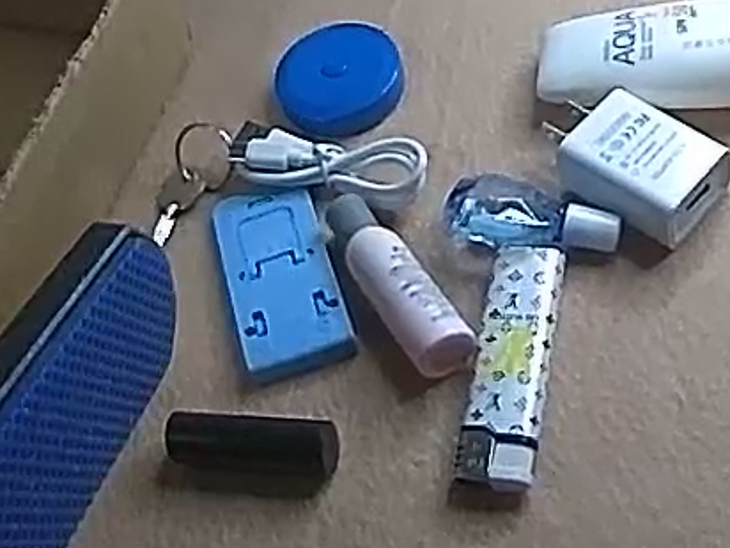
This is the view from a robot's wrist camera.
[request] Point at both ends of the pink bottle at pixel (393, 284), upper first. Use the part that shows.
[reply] (328, 197) and (460, 369)
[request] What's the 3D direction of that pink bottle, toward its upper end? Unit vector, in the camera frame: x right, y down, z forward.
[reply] x=-0.45, y=-0.62, z=0.65
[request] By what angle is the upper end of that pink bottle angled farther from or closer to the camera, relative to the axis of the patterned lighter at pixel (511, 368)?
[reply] Farther from the camera by 10 degrees.
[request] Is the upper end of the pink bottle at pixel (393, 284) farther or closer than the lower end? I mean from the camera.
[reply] Farther.
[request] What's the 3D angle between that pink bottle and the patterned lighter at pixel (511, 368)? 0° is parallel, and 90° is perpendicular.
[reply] 43 degrees.
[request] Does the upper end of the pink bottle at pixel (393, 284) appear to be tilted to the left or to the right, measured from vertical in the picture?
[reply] To the left.
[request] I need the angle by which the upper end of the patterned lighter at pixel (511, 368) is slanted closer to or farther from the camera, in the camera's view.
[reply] Farther from the camera by 27 degrees.
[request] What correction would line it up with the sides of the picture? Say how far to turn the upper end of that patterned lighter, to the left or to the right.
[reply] Turn it to the left by 9 degrees.
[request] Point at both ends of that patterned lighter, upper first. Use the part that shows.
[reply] (531, 245) and (492, 490)
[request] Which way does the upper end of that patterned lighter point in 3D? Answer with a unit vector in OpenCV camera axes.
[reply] x=0.23, y=-0.84, z=0.49
